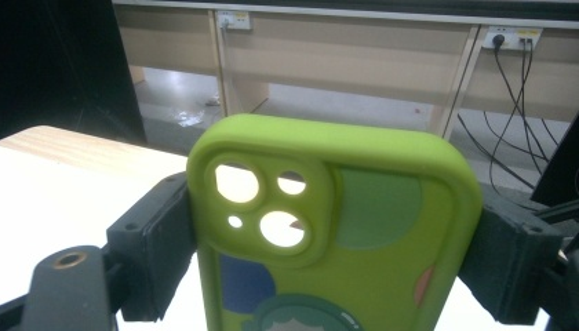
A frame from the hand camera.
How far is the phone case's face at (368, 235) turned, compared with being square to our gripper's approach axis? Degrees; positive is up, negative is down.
-4
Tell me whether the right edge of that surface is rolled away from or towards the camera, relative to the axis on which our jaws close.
towards
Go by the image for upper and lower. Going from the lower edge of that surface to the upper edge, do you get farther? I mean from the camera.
no
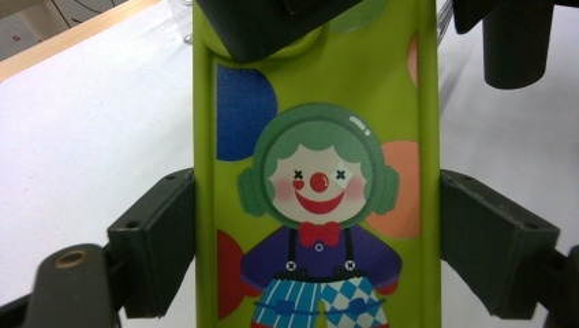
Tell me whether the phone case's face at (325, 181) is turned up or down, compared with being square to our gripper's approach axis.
up
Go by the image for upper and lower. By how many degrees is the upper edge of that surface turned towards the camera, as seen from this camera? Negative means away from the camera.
7
